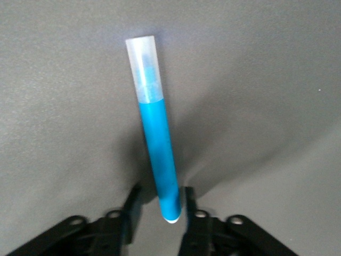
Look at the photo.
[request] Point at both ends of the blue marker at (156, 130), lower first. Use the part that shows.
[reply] (174, 222) and (139, 37)
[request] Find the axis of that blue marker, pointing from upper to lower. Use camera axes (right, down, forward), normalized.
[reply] x=0.14, y=0.91, z=0.38
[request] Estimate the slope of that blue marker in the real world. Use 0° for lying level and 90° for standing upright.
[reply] 1°
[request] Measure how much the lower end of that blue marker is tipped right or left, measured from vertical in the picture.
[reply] 11° right
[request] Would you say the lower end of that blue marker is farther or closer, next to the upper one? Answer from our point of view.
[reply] farther
